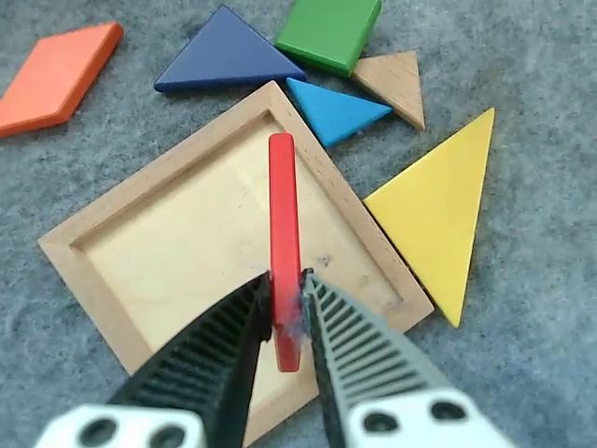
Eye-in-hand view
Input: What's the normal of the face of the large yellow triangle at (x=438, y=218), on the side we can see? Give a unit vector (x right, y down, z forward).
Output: [0.01, 0.00, -1.00]
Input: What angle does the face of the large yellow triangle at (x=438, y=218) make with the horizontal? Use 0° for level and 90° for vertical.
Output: 3°
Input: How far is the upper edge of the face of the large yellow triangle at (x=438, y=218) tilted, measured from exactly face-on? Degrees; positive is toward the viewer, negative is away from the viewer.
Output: -1
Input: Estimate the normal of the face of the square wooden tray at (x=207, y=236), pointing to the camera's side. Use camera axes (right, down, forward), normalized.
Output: [0.04, -0.01, -1.00]
